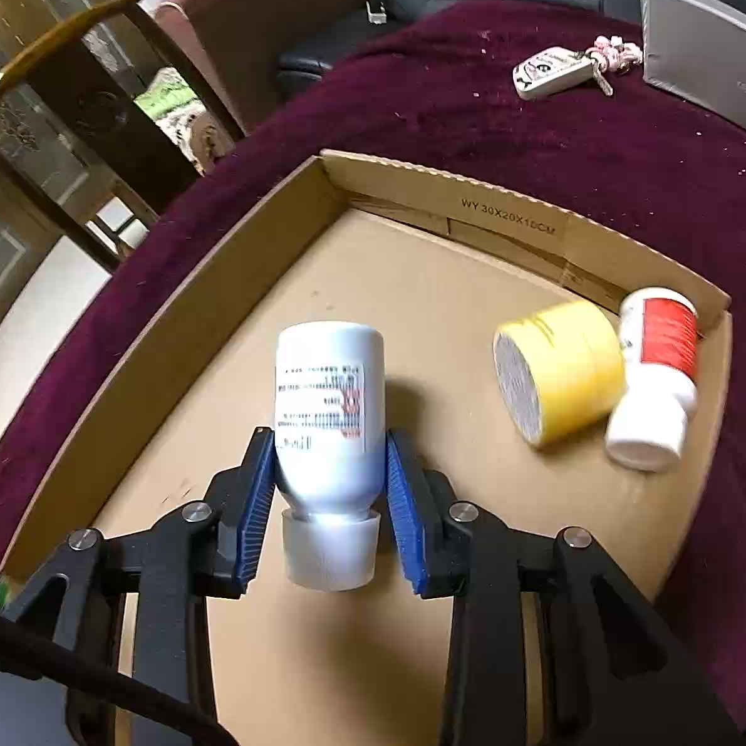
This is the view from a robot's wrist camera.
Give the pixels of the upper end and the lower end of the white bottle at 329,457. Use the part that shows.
330,322 and 328,590

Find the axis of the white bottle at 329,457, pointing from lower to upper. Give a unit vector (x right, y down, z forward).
[0.00, -1.00, 0.03]

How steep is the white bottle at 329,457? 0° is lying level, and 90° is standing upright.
22 degrees.

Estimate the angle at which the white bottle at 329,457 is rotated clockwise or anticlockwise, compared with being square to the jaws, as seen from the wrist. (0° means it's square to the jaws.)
0 degrees.

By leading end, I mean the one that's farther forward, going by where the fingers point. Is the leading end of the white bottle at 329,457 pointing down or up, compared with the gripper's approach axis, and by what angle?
Up by 69 degrees.

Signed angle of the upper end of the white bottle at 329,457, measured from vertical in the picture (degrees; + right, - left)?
0

